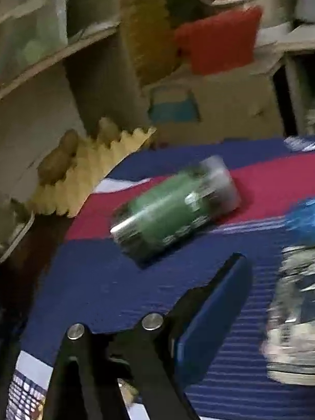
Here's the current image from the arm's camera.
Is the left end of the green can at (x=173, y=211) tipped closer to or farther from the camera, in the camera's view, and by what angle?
farther by 2°

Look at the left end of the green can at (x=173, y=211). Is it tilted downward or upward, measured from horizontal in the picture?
down

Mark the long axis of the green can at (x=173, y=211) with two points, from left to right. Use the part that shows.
(x=116, y=246) and (x=232, y=177)

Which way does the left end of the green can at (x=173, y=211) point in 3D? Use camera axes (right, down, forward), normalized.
[-0.87, 0.49, 0.07]

